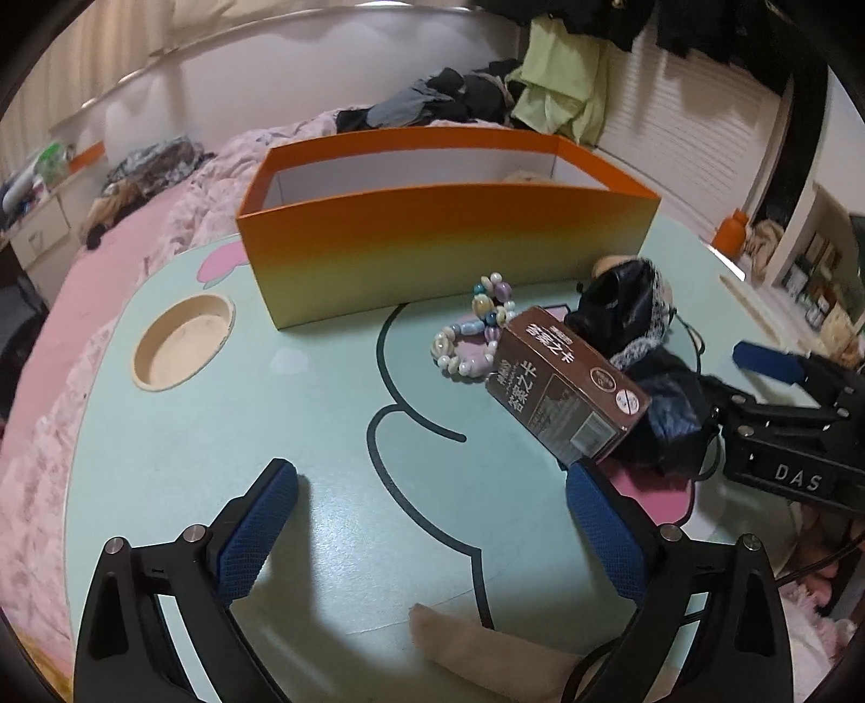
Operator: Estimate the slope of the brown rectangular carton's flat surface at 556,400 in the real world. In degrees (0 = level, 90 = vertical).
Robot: 90°.
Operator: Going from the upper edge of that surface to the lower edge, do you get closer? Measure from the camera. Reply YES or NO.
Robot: NO
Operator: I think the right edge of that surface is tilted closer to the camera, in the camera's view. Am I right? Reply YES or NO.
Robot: YES
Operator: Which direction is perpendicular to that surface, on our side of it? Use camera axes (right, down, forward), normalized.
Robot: [-0.78, 0.45, -0.42]
